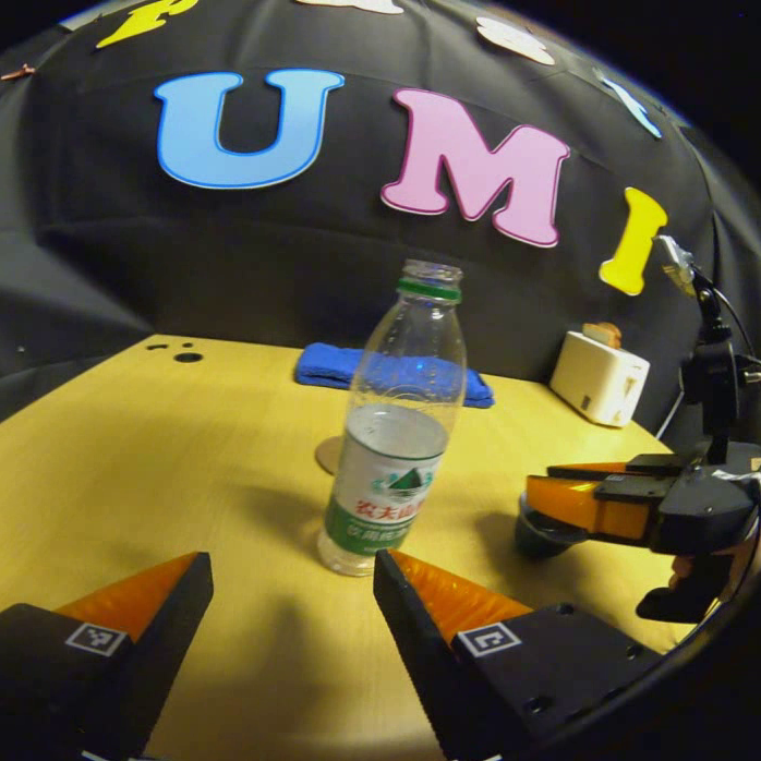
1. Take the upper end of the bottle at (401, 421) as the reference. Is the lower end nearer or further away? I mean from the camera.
further away
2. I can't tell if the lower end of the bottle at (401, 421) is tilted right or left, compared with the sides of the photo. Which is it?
left
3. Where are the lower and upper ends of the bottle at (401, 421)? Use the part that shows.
(353, 576) and (430, 262)
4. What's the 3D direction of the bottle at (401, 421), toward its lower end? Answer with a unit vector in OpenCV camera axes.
(-0.16, 0.96, 0.25)
